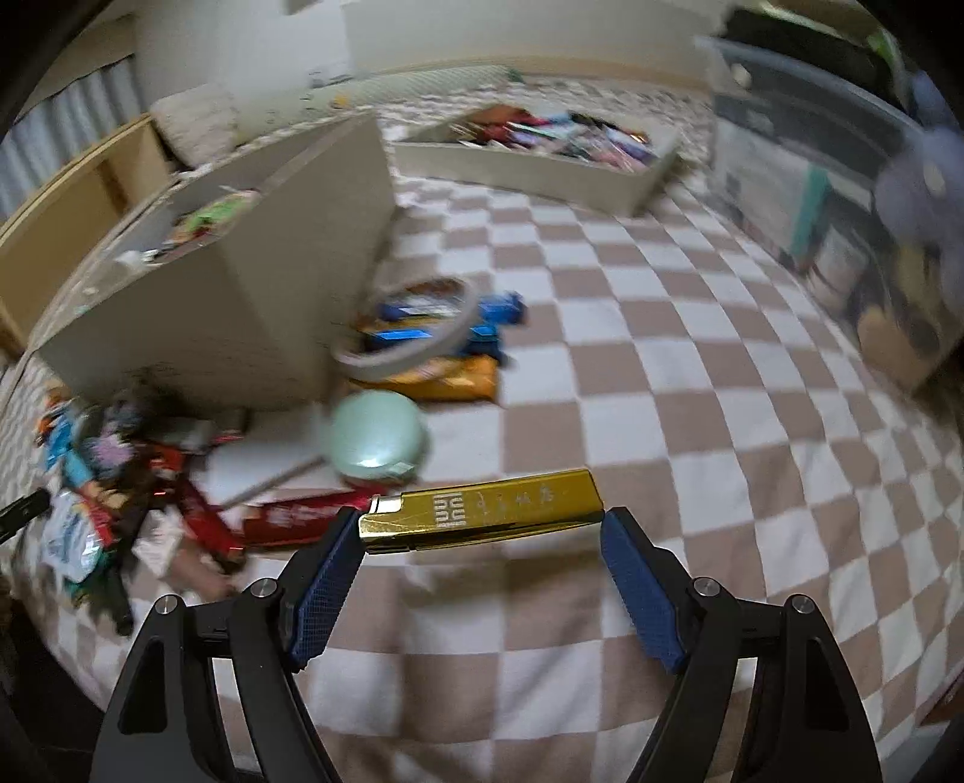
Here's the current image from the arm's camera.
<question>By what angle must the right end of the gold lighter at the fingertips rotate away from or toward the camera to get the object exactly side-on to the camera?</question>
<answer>Turn it toward the camera by 6 degrees</answer>
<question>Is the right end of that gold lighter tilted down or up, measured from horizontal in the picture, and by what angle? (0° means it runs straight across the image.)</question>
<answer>Up by 8 degrees</answer>
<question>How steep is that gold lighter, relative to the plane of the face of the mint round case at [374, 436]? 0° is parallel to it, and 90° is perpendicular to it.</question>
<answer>10 degrees</answer>
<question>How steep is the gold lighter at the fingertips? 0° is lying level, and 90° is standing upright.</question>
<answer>8 degrees</answer>
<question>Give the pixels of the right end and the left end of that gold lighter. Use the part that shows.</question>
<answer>[601, 493] and [359, 527]</answer>
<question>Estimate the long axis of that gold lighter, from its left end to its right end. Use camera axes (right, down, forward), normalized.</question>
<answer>[0.99, -0.10, 0.13]</answer>
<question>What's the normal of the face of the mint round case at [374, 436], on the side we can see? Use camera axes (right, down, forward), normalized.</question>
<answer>[-0.12, -0.58, -0.81]</answer>
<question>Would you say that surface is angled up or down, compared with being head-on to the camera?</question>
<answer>Up</answer>
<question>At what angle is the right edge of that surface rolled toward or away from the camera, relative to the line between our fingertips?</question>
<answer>Toward by 7 degrees</answer>
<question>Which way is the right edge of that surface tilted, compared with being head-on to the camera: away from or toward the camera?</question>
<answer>Toward</answer>
